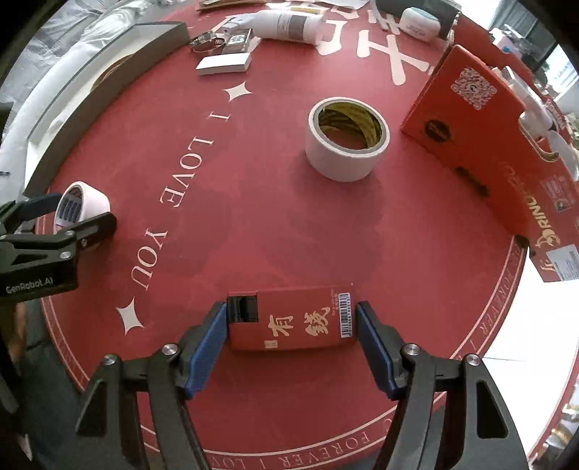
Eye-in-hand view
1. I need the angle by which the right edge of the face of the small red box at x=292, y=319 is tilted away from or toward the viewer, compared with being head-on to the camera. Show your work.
Normal (right, down, forward): [-0.02, -0.30, -0.96]
Result: 0 degrees.
